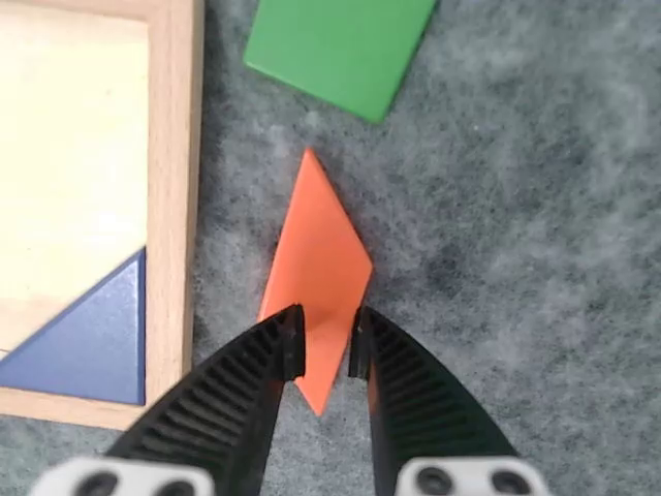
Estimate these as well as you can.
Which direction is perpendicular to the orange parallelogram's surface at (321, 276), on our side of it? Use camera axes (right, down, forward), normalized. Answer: x=-0.05, y=0.32, z=-0.94
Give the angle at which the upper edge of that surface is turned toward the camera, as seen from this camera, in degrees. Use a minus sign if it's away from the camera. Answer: 22
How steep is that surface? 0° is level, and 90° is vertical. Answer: 3°
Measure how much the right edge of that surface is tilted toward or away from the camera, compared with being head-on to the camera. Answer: 4° toward
